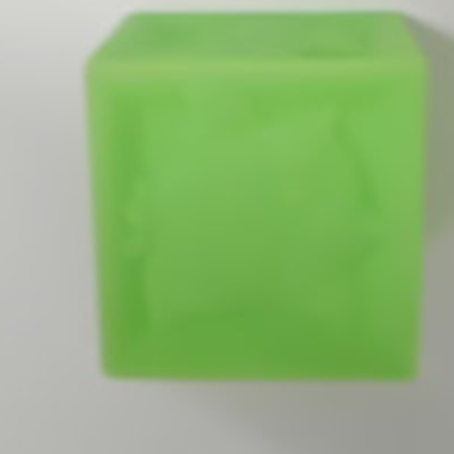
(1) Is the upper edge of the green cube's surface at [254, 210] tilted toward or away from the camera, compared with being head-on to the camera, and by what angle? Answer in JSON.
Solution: {"direction": "toward", "degrees": 16}
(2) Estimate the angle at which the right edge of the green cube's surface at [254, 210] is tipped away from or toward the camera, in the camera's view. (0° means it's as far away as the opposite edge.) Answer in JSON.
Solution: {"direction": "toward", "degrees": 1}
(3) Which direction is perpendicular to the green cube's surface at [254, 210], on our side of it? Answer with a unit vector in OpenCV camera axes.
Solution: (-0.03, 0.29, -0.96)
